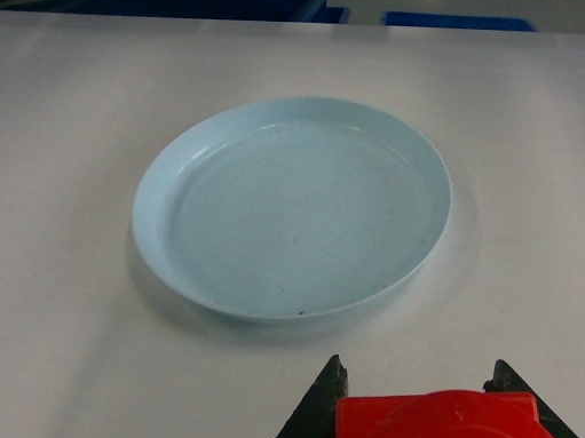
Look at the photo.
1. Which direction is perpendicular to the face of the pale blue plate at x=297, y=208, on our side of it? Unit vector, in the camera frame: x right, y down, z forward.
x=-0.11, y=-0.68, z=-0.73
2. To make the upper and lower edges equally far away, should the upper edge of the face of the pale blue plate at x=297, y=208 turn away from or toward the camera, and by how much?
turn it 44 deg toward the camera
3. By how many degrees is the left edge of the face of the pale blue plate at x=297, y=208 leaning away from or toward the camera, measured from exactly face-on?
8 deg away
